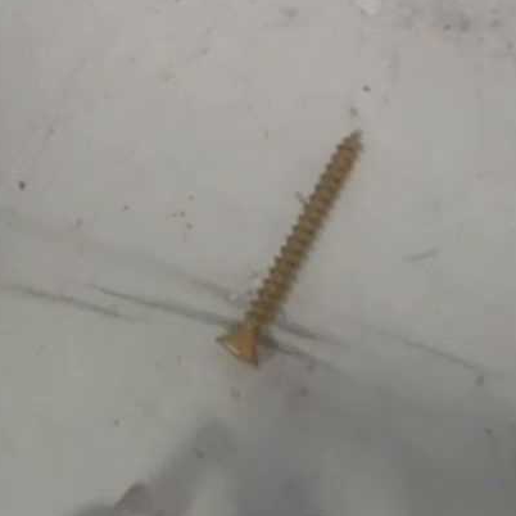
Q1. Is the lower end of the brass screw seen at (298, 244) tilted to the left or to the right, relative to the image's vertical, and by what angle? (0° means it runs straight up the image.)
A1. to the left by 28 degrees

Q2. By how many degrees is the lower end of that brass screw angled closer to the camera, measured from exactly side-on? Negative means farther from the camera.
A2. 12

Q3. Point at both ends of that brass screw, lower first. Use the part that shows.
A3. (238, 358) and (358, 131)

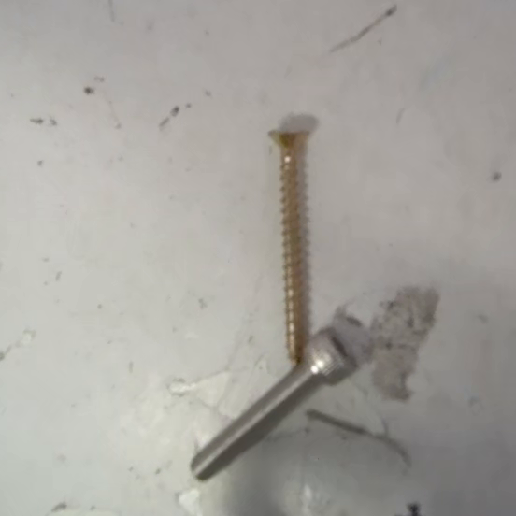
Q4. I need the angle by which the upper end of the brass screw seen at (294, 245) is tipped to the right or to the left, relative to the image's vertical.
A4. to the left by 2 degrees

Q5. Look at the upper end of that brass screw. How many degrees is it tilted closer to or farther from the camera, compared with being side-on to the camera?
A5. farther from the camera by 1 degree

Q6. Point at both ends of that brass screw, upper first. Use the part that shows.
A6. (290, 129) and (298, 365)

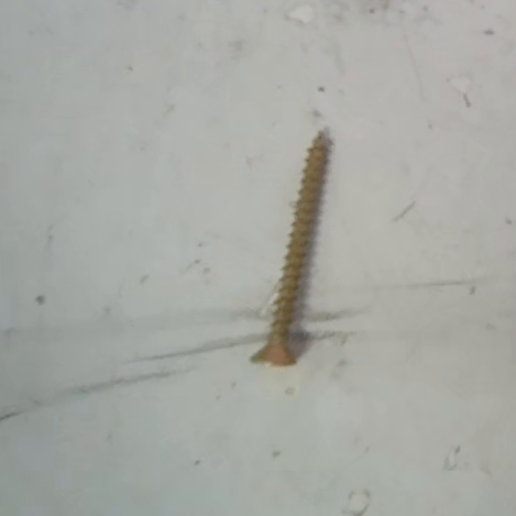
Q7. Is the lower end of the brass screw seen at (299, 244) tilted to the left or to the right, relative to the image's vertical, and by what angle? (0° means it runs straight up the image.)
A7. to the left by 12 degrees

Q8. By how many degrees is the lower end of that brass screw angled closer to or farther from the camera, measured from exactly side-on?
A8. closer to the camera by 1 degree

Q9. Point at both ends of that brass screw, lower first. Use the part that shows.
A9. (273, 365) and (324, 131)

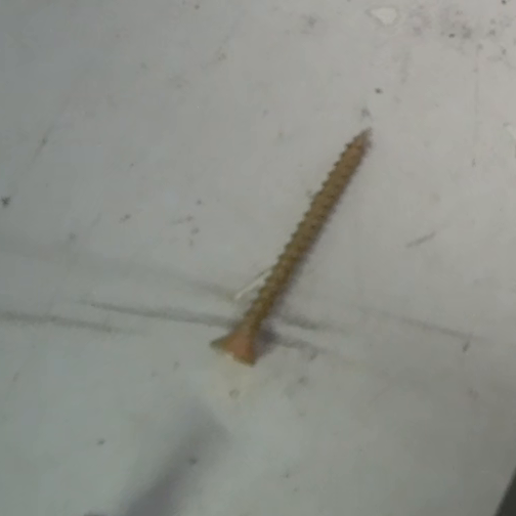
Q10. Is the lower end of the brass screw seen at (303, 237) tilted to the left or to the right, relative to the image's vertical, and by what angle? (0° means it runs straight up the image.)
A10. to the left by 31 degrees

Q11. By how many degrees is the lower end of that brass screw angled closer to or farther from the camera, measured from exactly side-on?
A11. closer to the camera by 5 degrees

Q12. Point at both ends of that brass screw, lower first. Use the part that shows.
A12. (231, 357) and (367, 130)

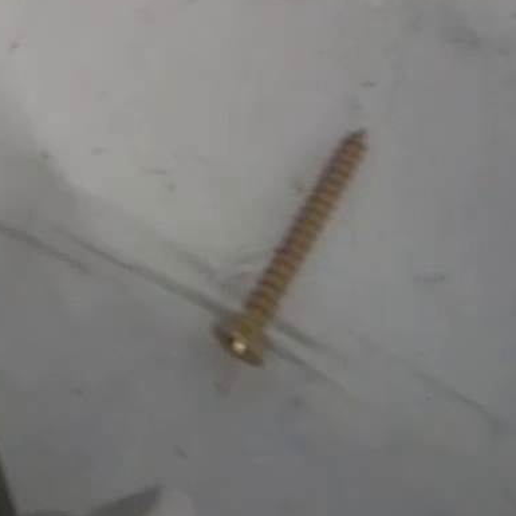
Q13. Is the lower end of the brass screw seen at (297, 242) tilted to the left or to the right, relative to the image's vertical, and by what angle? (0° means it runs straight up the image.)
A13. to the left by 30 degrees

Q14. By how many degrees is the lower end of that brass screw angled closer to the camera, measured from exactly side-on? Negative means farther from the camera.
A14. 25

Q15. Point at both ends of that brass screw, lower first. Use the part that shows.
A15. (232, 354) and (362, 131)

